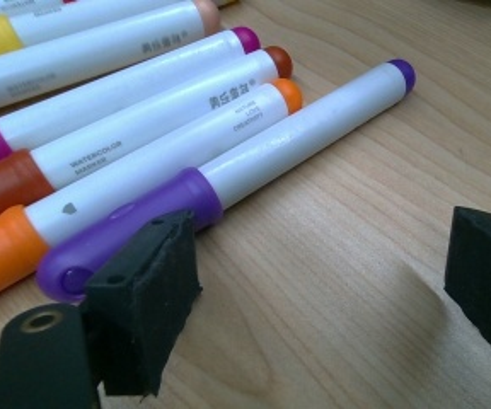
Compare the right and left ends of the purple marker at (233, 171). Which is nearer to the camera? The left end.
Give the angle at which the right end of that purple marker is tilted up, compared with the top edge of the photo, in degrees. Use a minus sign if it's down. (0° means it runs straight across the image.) 28
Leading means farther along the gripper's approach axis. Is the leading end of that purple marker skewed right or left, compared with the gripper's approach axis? Right.
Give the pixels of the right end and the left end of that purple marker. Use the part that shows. (415, 75) and (33, 277)
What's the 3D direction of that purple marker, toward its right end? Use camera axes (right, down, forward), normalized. (0.83, -0.48, 0.28)
